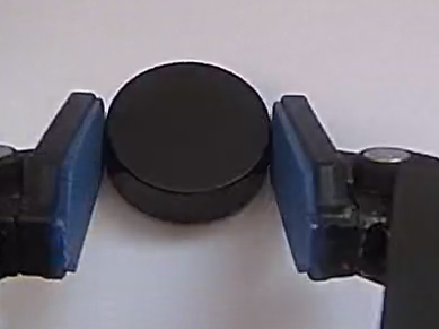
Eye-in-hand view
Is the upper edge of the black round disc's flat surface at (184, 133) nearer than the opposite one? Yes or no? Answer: No
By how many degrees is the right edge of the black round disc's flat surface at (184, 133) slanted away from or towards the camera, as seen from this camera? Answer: 0 deg
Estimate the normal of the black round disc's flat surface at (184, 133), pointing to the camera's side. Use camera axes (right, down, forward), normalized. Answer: x=0.03, y=-0.49, z=-0.87
